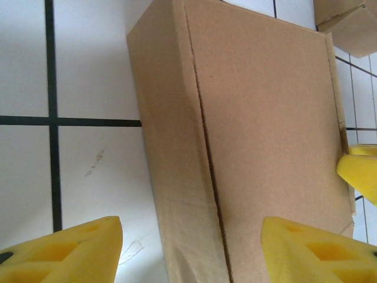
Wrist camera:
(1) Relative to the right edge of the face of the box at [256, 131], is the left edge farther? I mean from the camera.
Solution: No
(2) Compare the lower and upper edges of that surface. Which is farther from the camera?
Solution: The upper edge
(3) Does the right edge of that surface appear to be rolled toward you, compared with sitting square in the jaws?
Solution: No
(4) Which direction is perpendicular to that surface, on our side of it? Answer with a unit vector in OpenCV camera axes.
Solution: (0.62, -0.10, -0.78)
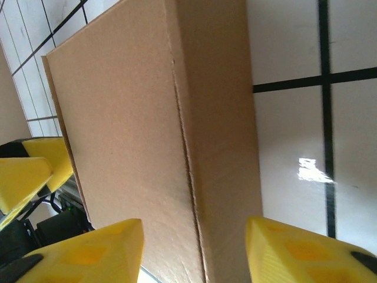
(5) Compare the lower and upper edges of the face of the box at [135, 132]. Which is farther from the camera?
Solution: The lower edge
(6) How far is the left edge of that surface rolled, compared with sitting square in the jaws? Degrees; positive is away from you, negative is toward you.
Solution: 43
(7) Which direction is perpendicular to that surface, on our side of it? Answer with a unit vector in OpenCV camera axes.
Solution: (-0.69, 0.26, -0.67)
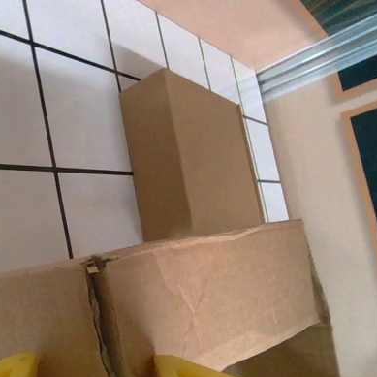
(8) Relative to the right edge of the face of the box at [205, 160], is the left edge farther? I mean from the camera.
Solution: No
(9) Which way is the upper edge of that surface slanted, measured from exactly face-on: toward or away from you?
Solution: Away from me
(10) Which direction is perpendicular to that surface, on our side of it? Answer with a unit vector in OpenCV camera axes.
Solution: (0.84, -0.25, -0.48)
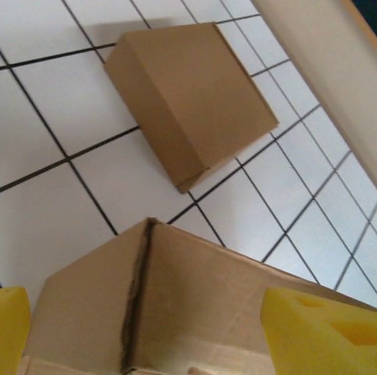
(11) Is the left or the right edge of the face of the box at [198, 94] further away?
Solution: The right edge
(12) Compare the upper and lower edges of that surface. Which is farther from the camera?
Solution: The upper edge
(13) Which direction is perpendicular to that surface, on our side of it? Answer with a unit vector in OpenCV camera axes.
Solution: (0.59, -0.34, -0.73)
